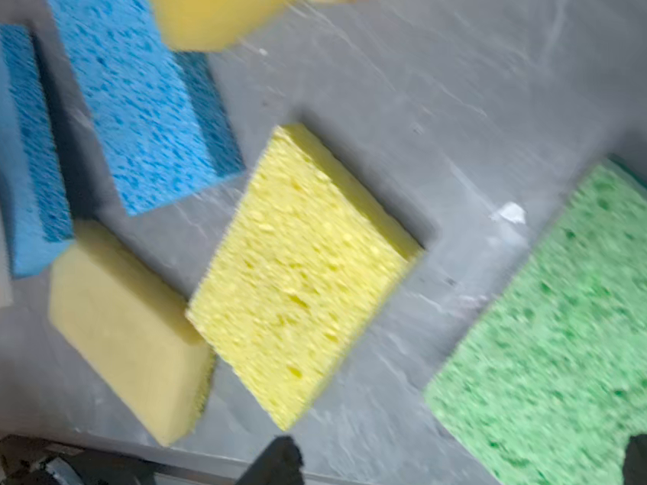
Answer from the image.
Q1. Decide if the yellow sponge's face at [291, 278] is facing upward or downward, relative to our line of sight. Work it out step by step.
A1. Normal (right, down, forward): (-0.63, 0.32, -0.71)
Result: Downward.

